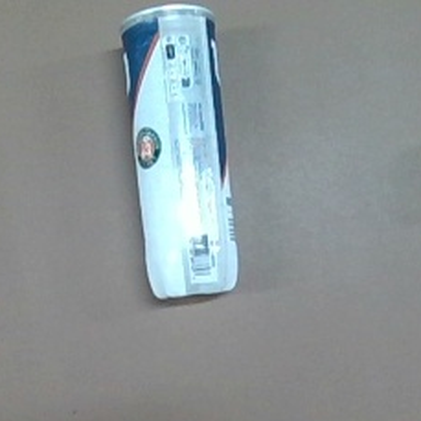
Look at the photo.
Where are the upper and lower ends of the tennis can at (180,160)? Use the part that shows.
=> (165,5) and (193,297)
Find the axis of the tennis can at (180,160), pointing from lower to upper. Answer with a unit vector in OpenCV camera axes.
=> [-0.09, -0.99, 0.10]
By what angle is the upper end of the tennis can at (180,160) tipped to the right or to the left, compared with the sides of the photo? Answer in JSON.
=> {"direction": "left", "degrees": 5}
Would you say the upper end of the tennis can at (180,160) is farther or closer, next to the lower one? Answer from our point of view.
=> Farther
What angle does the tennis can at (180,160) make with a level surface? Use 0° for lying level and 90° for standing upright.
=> 0°
